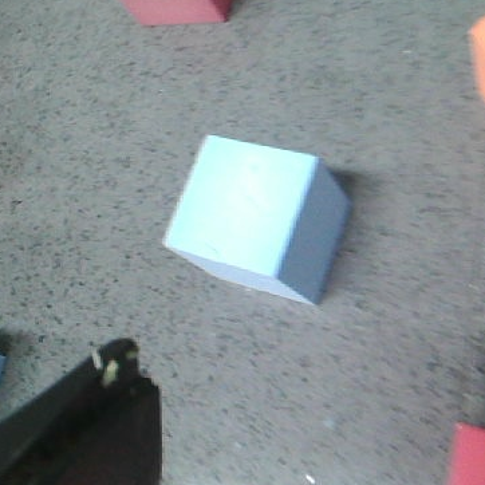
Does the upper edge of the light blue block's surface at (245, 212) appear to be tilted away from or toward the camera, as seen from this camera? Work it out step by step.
Normal (right, down, forward): [-0.38, -0.32, -0.87]
Result: Away from the camera.
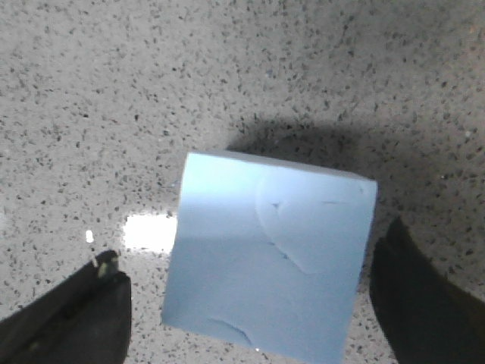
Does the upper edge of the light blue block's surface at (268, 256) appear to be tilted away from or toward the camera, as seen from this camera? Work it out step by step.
Normal (right, down, forward): [-0.15, 0.08, -0.99]
Result: Toward the camera.
